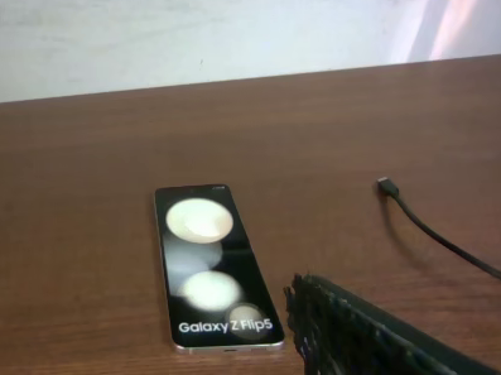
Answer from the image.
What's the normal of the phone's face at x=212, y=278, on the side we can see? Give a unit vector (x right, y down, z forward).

x=0.09, y=-0.80, z=-0.59

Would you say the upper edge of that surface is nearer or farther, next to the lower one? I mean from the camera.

farther

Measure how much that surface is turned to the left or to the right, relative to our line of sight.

right by 5°

